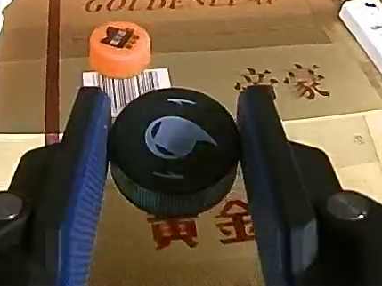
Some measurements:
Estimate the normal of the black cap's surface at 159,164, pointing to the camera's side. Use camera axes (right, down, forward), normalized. x=-0.03, y=-0.36, z=-0.93
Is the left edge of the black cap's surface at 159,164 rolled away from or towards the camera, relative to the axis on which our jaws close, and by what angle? 4 degrees away from the camera.
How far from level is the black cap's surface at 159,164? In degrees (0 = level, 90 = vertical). 15 degrees.
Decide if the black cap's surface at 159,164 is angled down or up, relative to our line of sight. Up.
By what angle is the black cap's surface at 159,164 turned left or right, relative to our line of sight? 5 degrees left.
